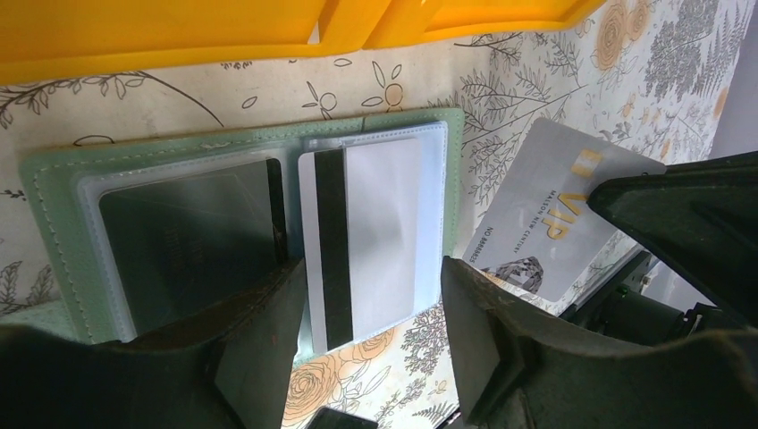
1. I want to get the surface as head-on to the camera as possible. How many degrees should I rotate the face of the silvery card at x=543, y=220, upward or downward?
turn it upward by 31 deg
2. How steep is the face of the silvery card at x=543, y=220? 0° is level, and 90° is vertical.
60 deg
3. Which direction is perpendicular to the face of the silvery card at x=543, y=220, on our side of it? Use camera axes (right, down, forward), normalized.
x=-0.36, y=0.50, z=-0.79
